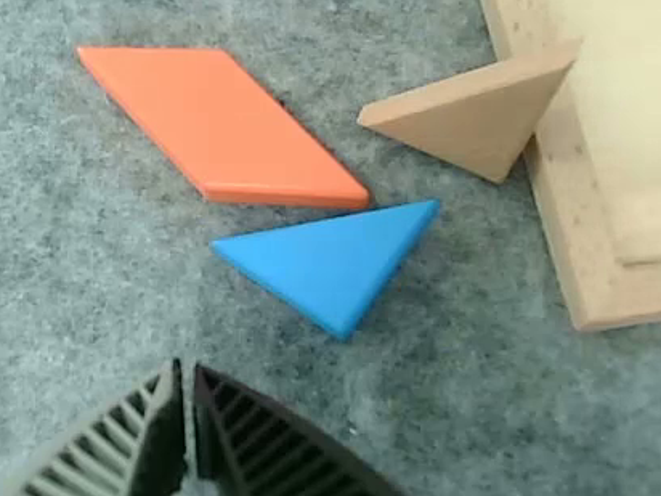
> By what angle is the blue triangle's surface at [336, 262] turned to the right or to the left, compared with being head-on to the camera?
2 degrees right
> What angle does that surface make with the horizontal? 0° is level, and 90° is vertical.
2 degrees
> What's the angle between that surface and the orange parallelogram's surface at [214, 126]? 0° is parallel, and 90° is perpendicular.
1 degree
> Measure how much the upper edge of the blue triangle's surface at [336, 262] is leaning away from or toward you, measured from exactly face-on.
17 degrees away
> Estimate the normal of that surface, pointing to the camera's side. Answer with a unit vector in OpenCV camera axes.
[0.02, -0.30, -0.95]
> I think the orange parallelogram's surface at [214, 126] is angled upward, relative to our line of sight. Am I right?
Yes
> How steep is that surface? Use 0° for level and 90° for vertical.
2 degrees
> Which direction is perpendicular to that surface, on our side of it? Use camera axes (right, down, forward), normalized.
[0.03, -0.31, -0.95]
